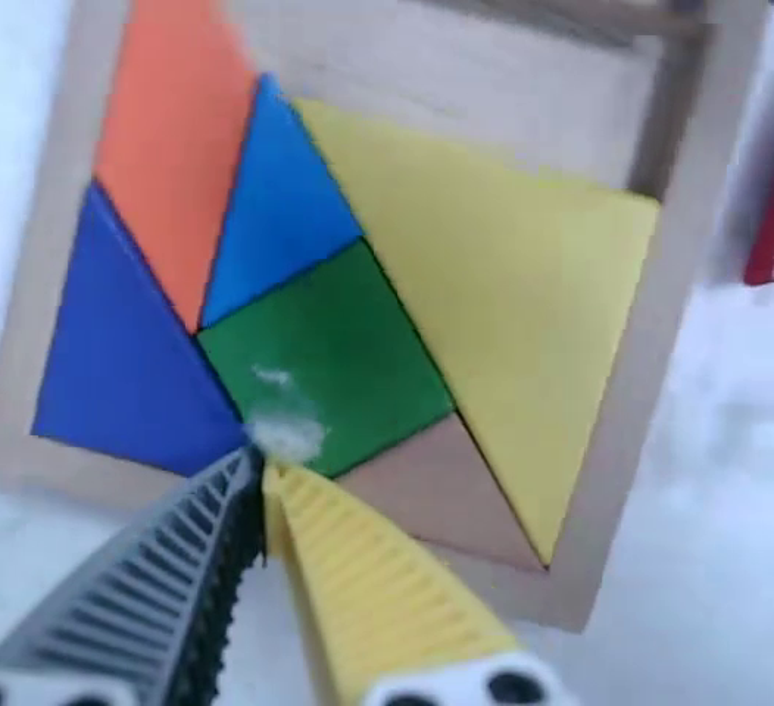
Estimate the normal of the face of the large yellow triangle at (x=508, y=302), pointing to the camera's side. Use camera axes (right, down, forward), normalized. (0.08, 0.05, -1.00)
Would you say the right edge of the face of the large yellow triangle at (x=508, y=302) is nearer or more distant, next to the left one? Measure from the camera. more distant
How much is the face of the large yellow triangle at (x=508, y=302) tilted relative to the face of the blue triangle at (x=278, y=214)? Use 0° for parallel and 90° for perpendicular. 2°
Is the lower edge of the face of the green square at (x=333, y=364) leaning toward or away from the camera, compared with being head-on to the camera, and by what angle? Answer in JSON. {"direction": "away", "degrees": 5}
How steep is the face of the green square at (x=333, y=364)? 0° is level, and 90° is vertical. 1°
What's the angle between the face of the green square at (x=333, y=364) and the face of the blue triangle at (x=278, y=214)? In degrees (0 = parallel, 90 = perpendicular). 2°
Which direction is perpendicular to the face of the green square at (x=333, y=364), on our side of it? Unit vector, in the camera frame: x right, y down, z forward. (0.06, 0.07, -1.00)
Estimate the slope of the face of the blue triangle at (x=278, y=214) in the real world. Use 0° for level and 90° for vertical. 1°
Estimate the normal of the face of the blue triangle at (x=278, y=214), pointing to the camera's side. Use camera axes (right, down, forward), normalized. (0.04, 0.04, -1.00)
